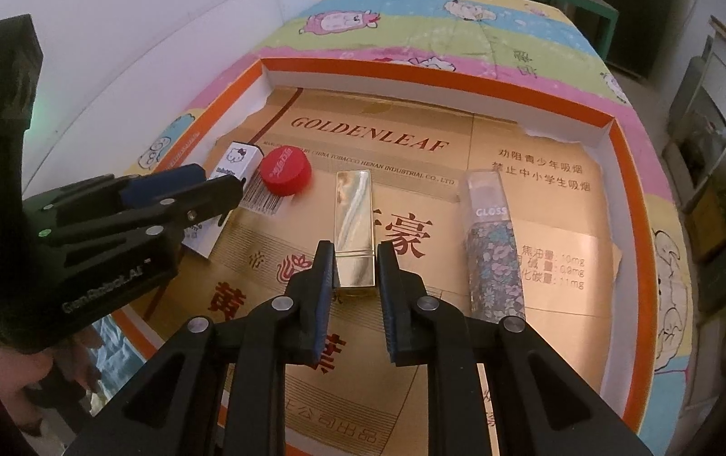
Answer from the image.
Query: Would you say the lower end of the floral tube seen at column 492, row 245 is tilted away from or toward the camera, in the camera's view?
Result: Toward
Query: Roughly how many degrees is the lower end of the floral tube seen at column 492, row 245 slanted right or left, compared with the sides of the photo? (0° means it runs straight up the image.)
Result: Right by 6°
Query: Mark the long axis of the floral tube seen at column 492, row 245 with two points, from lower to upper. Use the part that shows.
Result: column 497, row 322 and column 480, row 168
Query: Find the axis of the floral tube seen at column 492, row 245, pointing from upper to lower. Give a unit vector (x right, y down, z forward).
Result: [-0.08, 0.91, -0.40]
